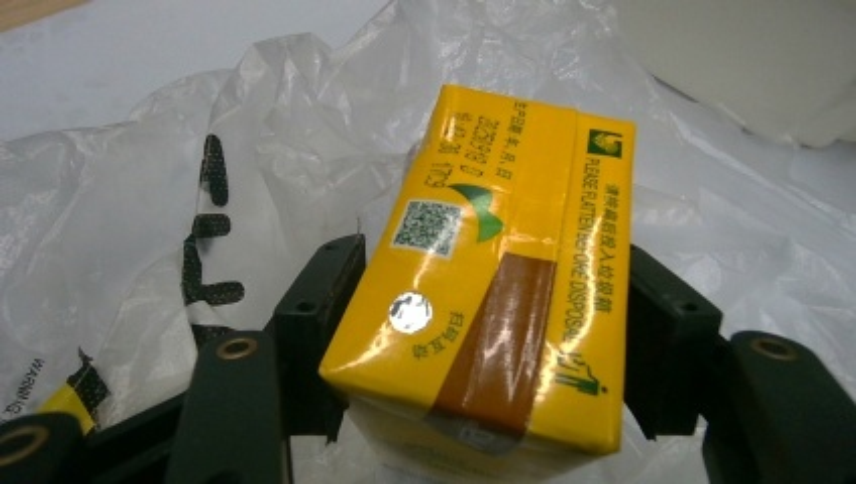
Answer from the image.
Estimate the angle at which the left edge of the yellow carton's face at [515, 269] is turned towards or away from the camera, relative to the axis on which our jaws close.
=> towards the camera by 1 degree
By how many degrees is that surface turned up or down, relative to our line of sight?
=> up by 28 degrees
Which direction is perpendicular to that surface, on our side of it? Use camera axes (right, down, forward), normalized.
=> (0.02, -0.52, -0.85)
